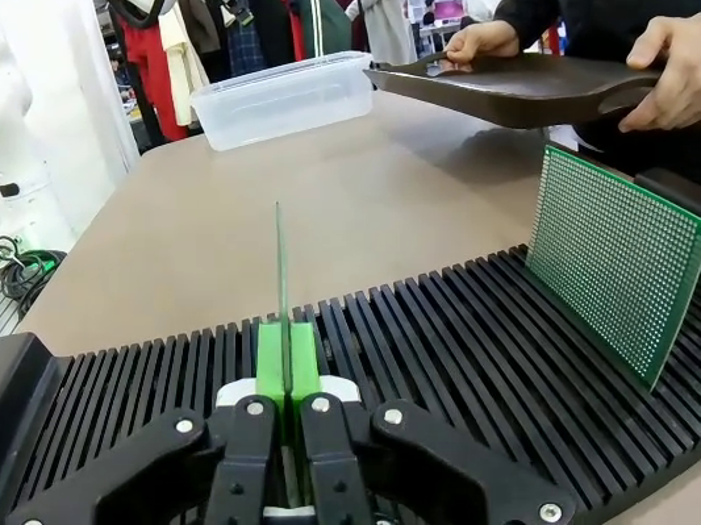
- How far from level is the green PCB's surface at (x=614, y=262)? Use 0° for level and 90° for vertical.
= 77°
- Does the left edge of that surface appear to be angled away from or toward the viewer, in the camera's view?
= away
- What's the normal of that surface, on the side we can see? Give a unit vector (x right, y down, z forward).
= (-0.98, 0.05, -0.21)
